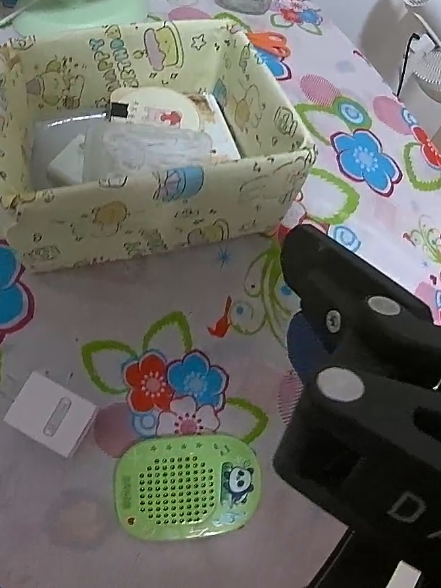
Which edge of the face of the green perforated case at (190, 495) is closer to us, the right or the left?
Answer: left
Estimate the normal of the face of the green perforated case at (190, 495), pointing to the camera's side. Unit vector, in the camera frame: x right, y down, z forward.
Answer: x=0.21, y=-0.34, z=-0.92
